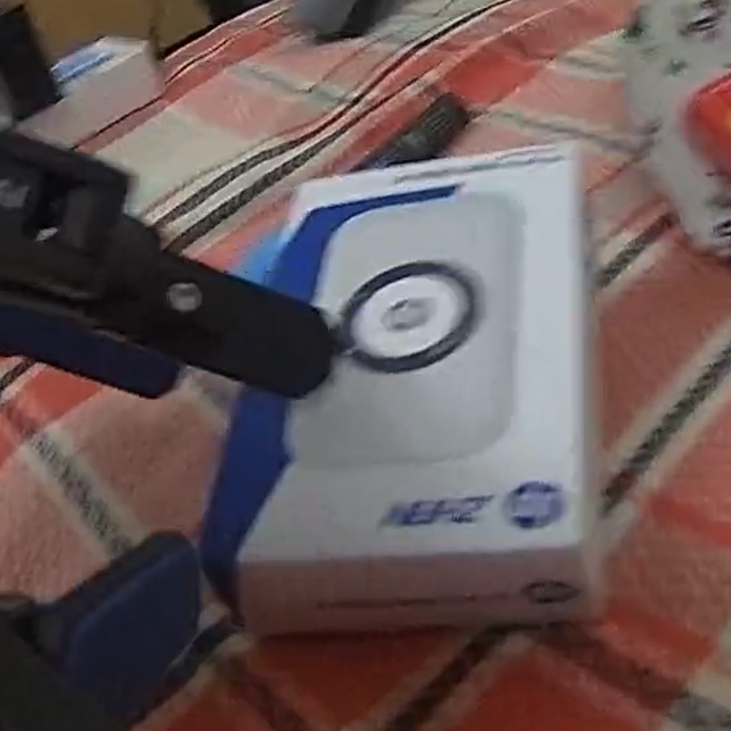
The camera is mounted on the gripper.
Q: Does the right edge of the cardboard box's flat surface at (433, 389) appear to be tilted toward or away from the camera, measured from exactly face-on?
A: Toward the camera.
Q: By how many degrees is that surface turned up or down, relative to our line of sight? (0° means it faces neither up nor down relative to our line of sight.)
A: 41 degrees up.
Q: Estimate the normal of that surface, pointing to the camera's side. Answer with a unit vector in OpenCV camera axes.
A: (-0.29, -0.66, -0.70)
